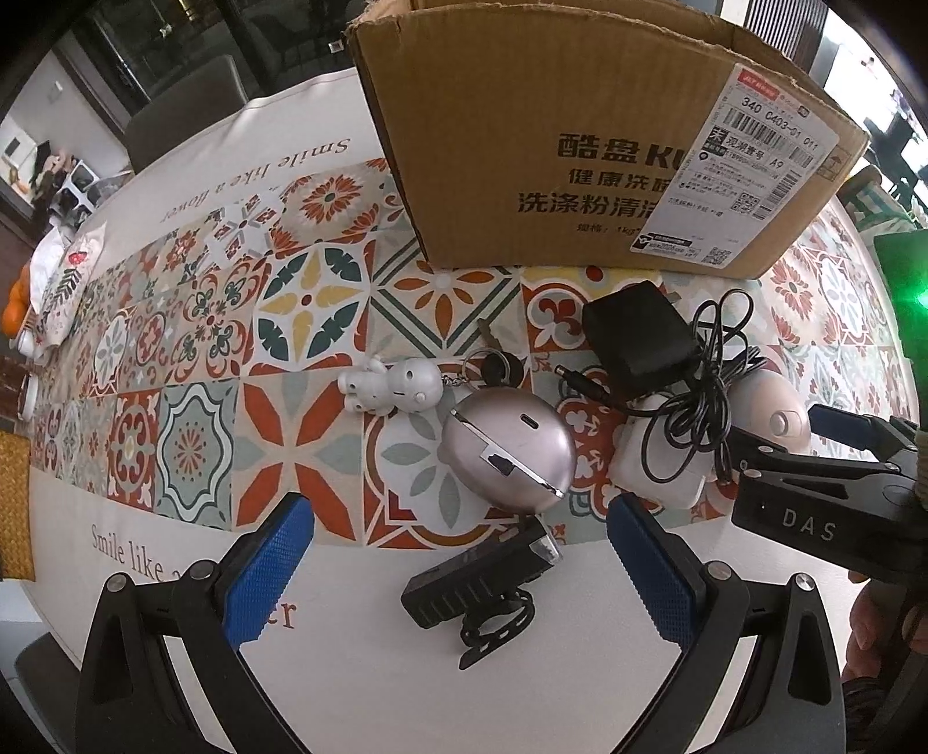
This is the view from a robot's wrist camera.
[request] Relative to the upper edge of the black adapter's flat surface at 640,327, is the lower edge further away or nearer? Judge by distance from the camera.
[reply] Nearer
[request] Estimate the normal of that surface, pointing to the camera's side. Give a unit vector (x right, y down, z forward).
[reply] [-0.26, -0.45, -0.85]
